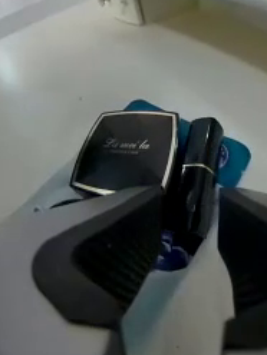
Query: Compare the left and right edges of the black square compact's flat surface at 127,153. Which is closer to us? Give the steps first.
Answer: Normal (right, down, forward): [-0.30, -0.43, -0.85]
Result: right
